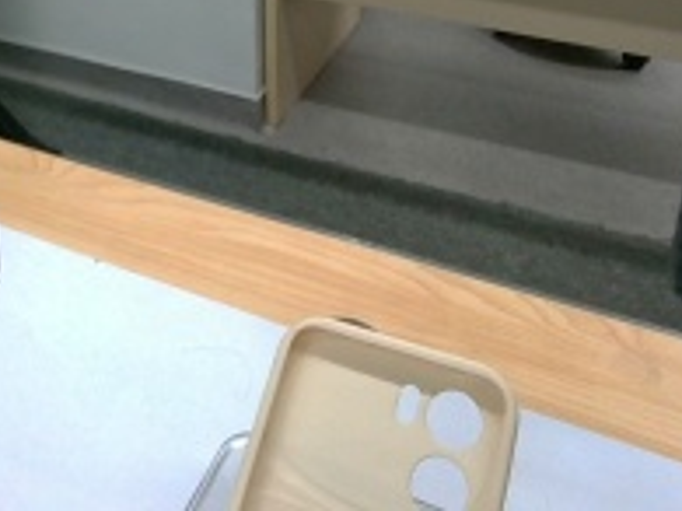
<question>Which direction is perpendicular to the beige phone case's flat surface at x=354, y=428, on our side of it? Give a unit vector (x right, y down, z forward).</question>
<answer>x=-0.09, y=-0.24, z=-0.97</answer>
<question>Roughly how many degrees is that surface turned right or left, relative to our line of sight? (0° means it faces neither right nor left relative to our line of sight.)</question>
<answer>left by 4 deg</answer>
